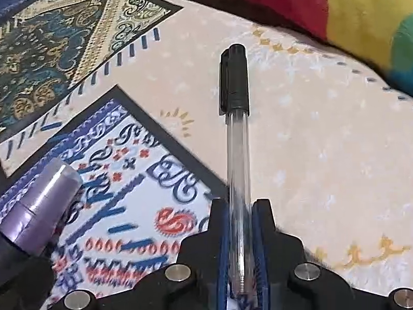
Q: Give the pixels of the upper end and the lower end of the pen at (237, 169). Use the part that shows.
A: (232, 44) and (243, 294)
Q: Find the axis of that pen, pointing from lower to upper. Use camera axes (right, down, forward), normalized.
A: (0.01, -0.86, 0.51)
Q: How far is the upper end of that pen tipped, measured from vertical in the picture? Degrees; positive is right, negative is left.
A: -3
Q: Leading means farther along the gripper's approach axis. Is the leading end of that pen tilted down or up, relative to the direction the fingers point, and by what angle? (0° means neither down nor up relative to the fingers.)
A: Up by 41 deg.
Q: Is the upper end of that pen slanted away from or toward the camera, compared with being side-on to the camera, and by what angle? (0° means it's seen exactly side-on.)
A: Away from the camera by 33 deg.
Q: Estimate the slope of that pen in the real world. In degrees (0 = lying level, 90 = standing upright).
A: 0 deg.
